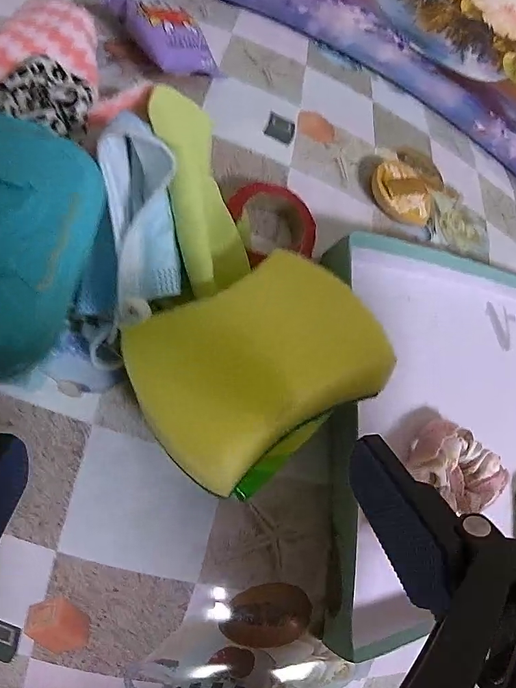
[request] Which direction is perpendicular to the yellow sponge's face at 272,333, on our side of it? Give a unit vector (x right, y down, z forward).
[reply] [0.06, -0.59, -0.81]
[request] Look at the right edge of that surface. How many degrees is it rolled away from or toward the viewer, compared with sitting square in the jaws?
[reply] Toward by 5°
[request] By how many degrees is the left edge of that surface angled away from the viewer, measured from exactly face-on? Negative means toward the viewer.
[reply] -6
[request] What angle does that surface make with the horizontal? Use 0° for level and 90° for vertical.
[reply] 29°
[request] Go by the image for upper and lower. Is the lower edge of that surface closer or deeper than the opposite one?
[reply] Closer
